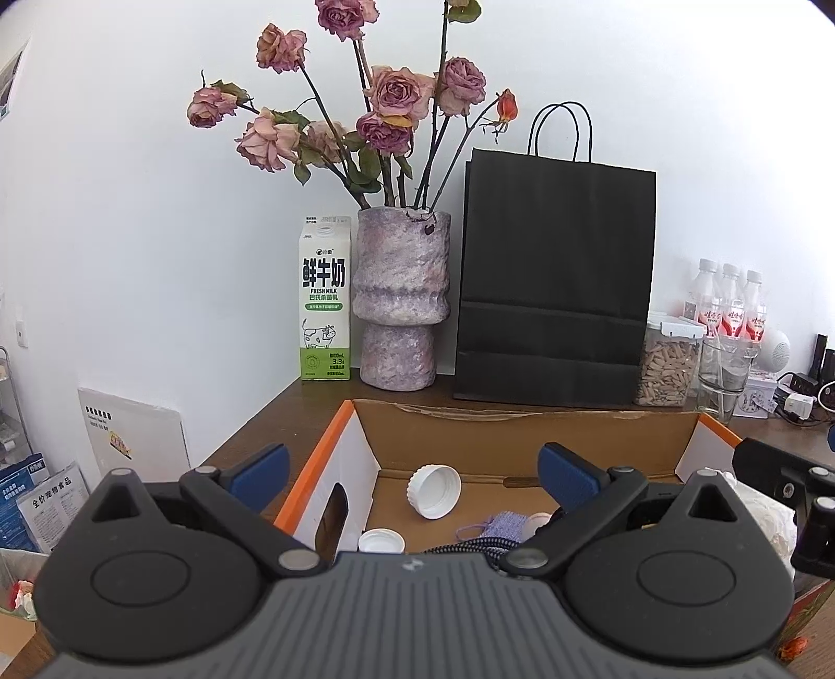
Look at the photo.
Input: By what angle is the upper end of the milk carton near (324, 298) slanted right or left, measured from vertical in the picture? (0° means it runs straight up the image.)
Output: 0°
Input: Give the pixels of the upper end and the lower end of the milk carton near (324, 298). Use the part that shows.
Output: (325, 216) and (326, 379)
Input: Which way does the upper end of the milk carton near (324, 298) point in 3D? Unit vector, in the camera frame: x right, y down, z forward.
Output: x=0.03, y=-0.98, z=-0.22
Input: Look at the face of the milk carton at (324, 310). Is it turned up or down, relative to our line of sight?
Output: down
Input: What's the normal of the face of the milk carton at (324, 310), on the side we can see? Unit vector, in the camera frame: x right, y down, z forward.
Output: x=0.13, y=0.22, z=-0.97
